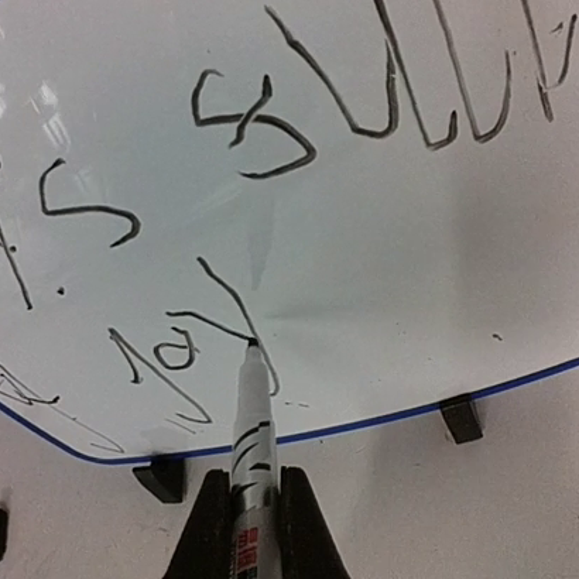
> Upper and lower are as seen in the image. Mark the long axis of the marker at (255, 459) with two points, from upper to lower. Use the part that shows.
(254, 339) and (255, 578)
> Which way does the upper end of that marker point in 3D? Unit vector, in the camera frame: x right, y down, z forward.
x=-0.07, y=-0.36, z=0.93
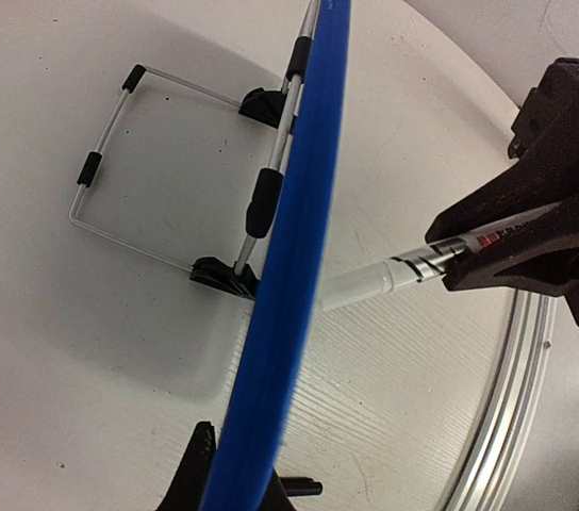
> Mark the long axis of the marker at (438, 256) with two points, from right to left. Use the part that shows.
(556, 202) and (317, 302)
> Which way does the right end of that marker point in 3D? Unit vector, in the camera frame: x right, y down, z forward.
x=0.94, y=-0.32, z=0.07
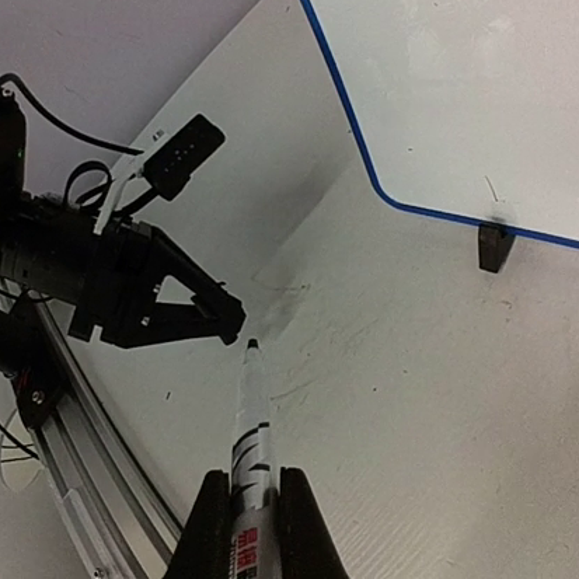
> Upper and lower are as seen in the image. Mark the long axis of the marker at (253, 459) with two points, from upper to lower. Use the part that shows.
(251, 339) and (254, 578)
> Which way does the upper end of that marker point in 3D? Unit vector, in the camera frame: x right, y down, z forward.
x=-0.08, y=-0.46, z=0.88
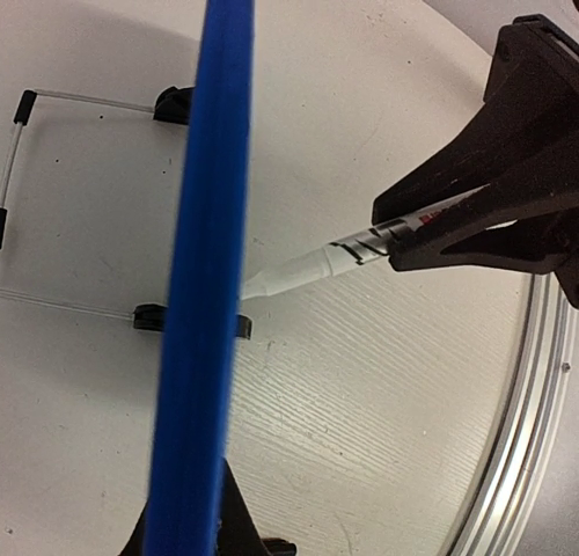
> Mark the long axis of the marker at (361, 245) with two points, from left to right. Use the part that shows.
(241, 298) and (480, 190)
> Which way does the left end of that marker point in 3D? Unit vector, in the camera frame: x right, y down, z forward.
x=-0.92, y=0.39, z=0.05
